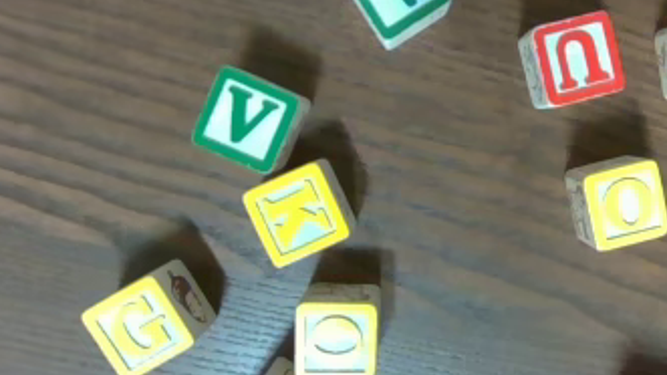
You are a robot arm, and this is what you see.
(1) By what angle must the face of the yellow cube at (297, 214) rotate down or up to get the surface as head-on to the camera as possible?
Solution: Turn it up by 8°.
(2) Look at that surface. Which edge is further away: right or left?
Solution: Left.
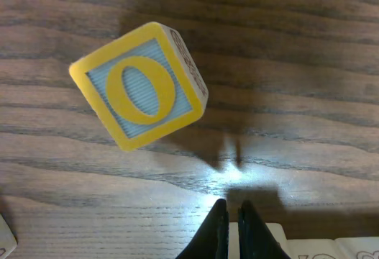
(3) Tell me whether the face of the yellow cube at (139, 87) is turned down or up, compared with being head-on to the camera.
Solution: Down.
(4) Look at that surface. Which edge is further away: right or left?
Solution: Left.
